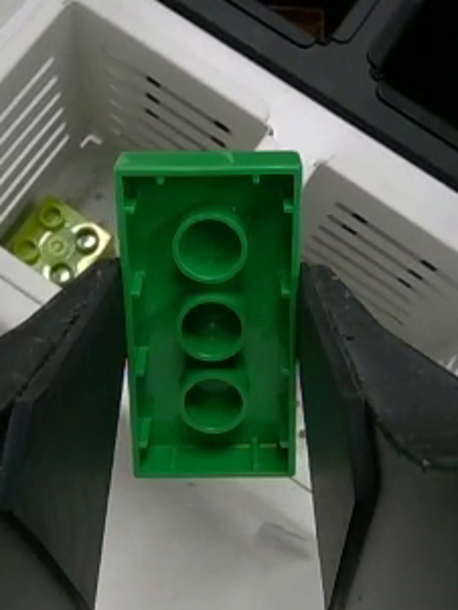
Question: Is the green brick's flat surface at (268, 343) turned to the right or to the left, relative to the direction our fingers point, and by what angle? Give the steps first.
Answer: Normal (right, down, forward): [-0.01, 0.46, -0.89]
Fingers: [0.00, -0.86, 0.52]
Result: 0°

